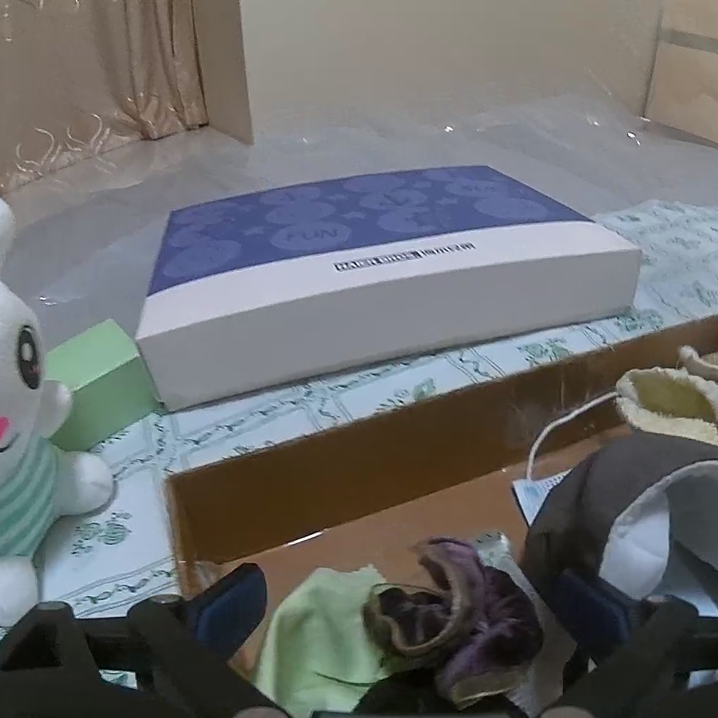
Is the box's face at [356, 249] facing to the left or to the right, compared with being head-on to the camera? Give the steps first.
Normal (right, down, forward): (-0.08, -0.81, -0.57)
Result: To the left

